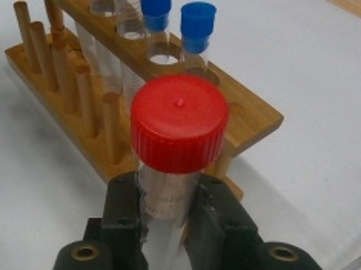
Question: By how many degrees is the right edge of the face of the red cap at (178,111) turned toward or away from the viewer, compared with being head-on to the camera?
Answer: Away by 6°

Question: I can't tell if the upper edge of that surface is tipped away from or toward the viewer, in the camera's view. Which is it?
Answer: Away

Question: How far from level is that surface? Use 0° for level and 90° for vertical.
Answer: 7°

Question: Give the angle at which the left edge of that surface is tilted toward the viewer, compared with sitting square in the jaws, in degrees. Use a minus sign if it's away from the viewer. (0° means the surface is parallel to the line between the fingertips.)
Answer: -2

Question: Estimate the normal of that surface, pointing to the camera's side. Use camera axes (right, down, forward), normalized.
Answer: x=0.09, y=-0.58, z=-0.81

